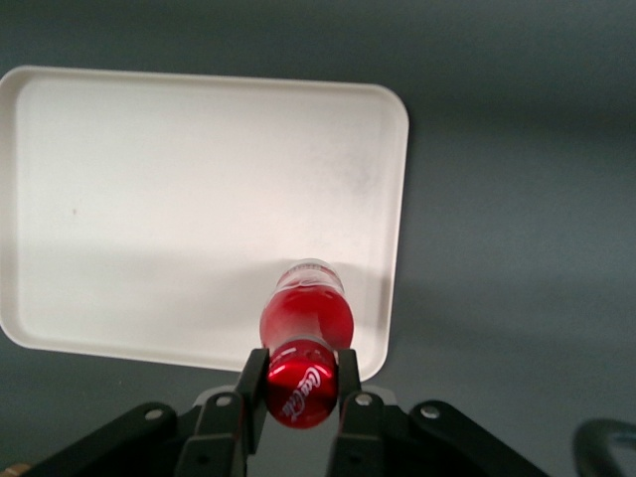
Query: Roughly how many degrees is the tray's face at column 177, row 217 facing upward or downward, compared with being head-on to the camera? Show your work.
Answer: Normal (right, down, forward): [-0.06, 0.10, -0.99]
Result: 3 degrees down
